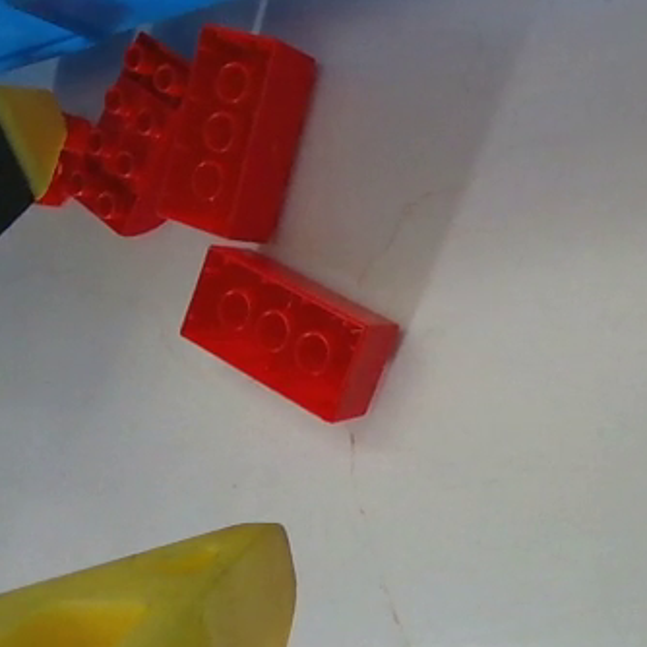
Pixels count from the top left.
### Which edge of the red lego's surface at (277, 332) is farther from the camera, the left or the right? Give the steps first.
Normal (right, down, forward): x=-0.57, y=0.01, z=-0.82
Result: Left

